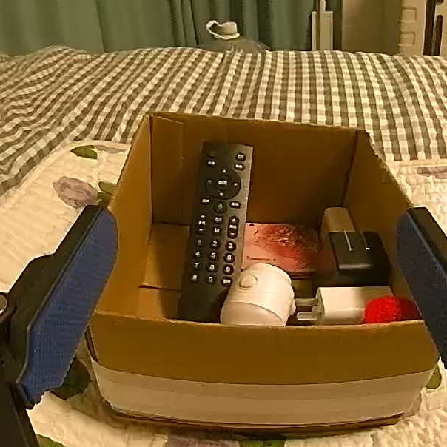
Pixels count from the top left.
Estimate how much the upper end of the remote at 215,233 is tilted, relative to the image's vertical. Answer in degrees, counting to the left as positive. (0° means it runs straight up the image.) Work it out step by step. Ends: upper 232,142; lower 200,323
Result: -10
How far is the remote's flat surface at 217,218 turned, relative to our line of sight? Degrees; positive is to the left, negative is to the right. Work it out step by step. Normal (right, down, forward): [-0.06, -0.38, -0.92]
Result: 4
